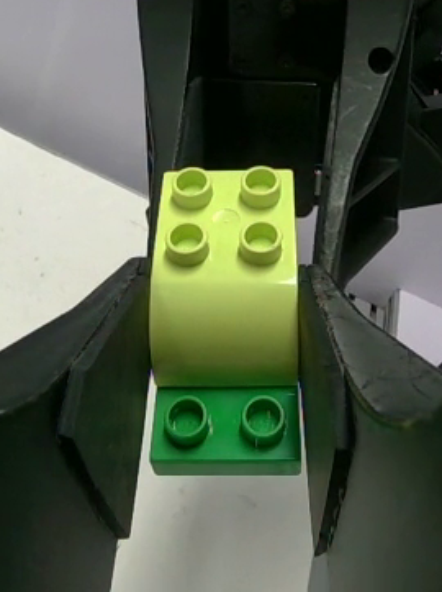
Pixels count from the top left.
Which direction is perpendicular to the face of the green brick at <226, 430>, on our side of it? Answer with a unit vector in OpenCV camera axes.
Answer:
(-0.07, -0.53, -0.85)
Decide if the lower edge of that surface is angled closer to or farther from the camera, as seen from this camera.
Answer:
Closer
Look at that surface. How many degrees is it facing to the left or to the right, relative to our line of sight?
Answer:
Left by 4°
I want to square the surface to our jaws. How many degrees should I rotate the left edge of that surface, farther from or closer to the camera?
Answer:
Turn it closer to the camera by 2°
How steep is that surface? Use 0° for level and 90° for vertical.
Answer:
30°
